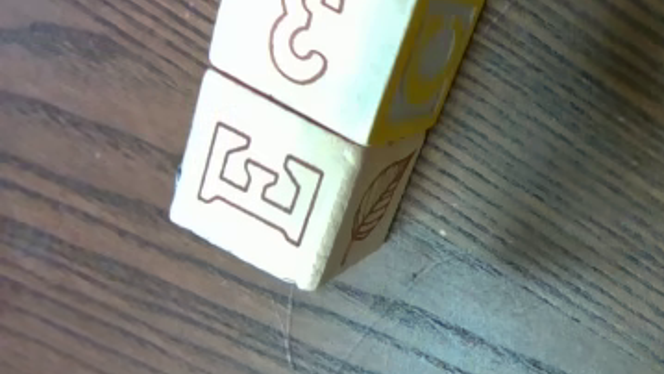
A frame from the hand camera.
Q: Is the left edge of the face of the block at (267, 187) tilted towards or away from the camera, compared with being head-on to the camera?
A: Away.
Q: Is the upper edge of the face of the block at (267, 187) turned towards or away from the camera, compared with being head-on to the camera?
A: Towards.
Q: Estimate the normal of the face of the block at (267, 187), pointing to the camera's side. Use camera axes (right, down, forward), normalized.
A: (-0.49, 0.21, -0.85)
